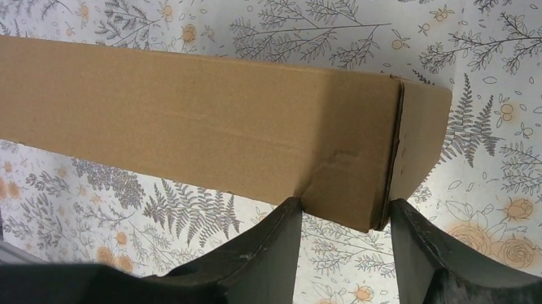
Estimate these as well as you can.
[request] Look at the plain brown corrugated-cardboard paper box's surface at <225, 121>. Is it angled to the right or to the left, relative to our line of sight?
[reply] left
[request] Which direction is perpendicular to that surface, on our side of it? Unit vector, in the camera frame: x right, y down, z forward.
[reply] x=-0.51, y=0.06, z=-0.86
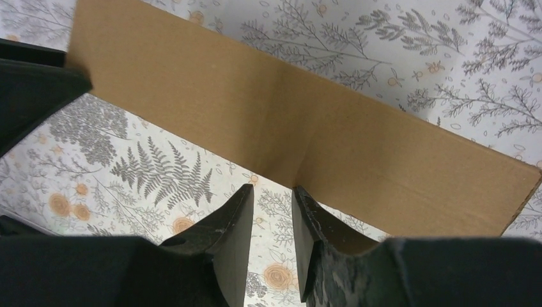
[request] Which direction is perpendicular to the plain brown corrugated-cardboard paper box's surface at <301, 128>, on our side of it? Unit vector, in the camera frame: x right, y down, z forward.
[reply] x=-0.19, y=0.20, z=-0.96
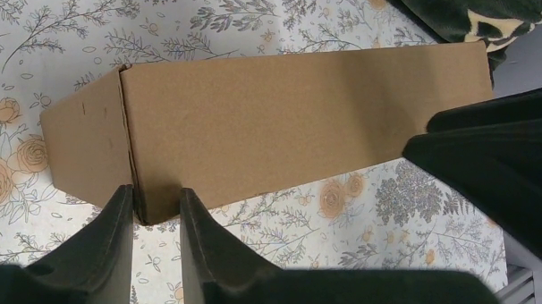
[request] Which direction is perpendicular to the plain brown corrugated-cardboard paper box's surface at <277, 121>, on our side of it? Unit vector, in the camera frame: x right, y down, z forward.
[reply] x=0.65, y=-0.01, z=-0.76
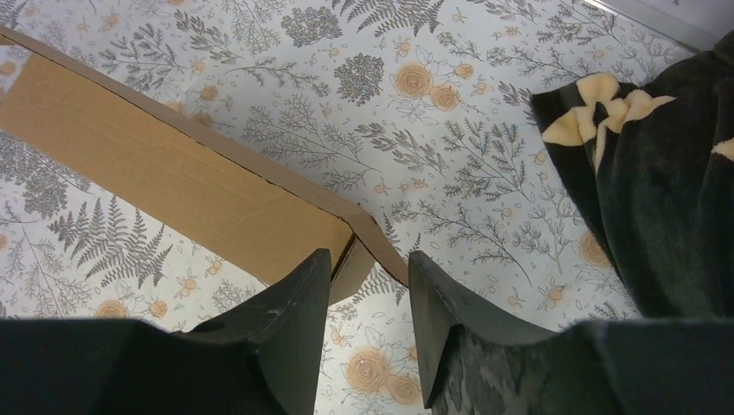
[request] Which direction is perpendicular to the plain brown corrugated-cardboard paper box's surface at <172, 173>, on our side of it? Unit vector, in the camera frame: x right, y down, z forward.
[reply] x=-0.14, y=-0.08, z=-0.99
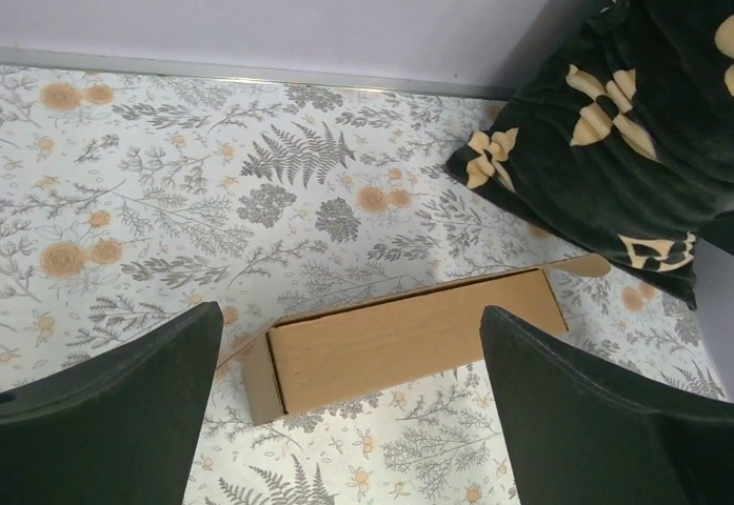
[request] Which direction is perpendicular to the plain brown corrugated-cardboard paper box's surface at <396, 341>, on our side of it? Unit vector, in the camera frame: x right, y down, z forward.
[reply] x=0.35, y=-0.28, z=-0.89
